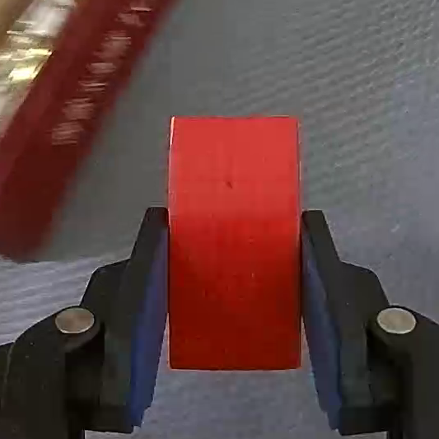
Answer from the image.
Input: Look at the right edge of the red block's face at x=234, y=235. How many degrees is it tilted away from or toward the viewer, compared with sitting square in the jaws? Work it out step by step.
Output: Normal (right, down, forward): [-0.10, -0.03, -0.99]
Line between the fingertips: [1.00, 0.00, -0.02]
Result: 5 degrees toward the viewer
